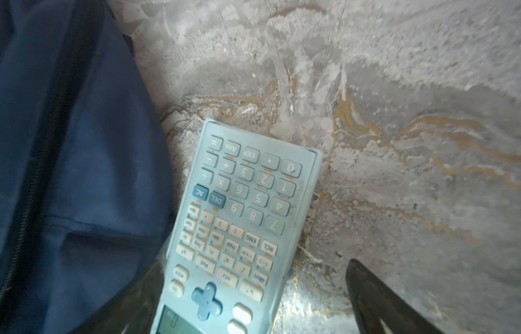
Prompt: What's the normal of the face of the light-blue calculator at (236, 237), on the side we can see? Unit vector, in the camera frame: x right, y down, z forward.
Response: (-0.29, -0.07, -0.96)

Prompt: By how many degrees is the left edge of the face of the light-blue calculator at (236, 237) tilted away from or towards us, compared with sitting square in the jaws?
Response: 19 degrees away.

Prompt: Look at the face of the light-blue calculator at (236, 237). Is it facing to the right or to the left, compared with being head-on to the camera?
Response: Left.

